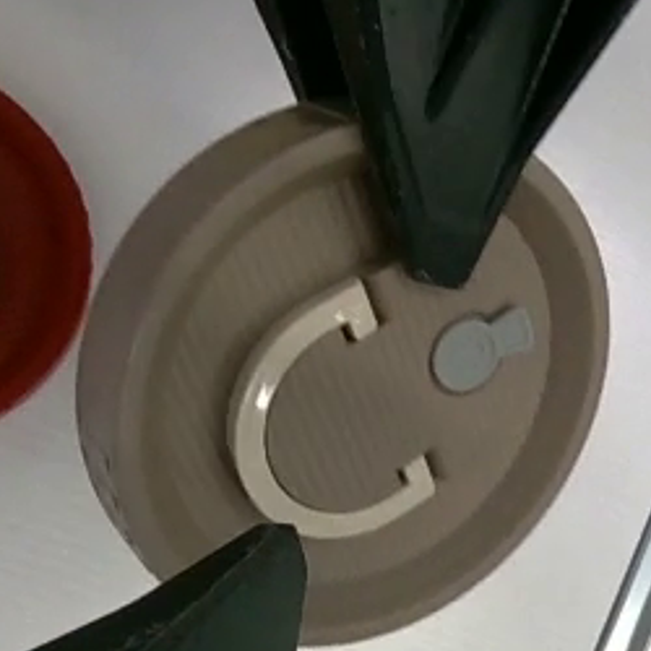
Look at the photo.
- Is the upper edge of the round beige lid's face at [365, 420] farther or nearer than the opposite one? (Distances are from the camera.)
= nearer
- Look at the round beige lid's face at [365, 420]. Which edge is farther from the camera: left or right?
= right
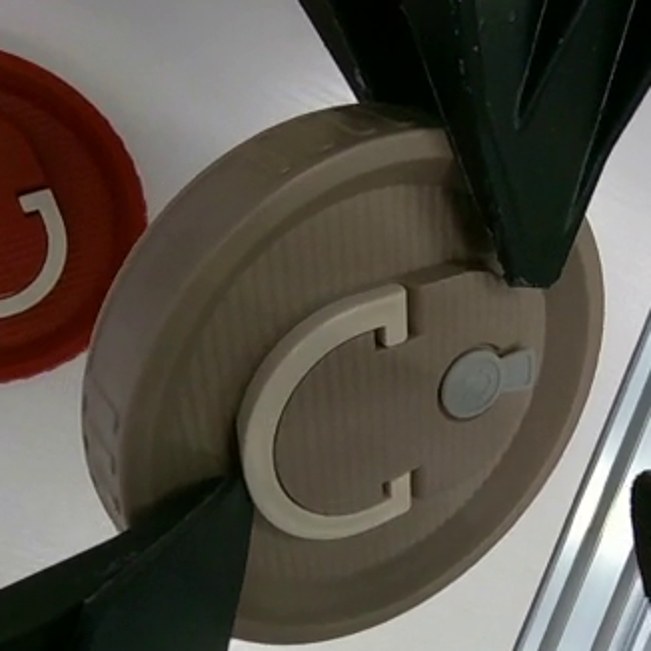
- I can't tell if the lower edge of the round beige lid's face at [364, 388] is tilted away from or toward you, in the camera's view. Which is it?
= away
